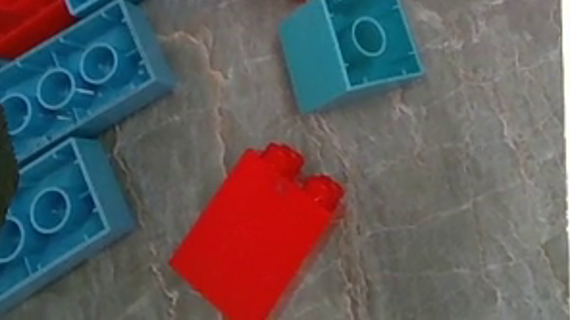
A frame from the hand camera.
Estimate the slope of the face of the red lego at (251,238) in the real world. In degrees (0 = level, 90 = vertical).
1 degree
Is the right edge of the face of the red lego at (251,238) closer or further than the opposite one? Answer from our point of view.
closer
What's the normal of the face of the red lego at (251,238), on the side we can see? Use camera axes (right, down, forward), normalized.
x=-0.21, y=0.00, z=-0.98
